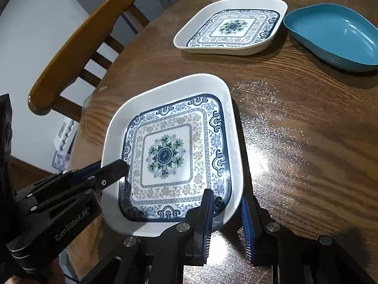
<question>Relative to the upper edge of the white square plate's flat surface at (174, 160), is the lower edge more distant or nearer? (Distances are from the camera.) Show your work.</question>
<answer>Normal (right, down, forward): (-0.40, -0.42, -0.81)
Result: nearer</answer>
